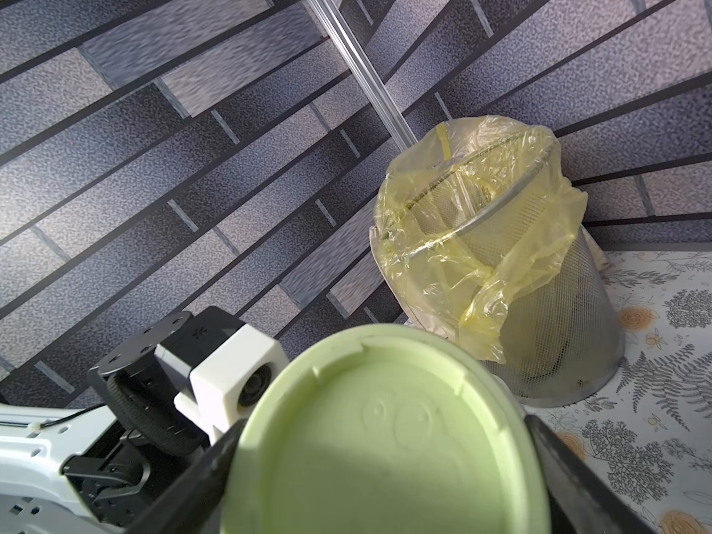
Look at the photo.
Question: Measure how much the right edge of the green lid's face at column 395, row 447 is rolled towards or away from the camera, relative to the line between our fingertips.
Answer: towards by 3°

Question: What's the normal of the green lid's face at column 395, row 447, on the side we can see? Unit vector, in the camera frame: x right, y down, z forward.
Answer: (-0.13, -0.47, -0.87)

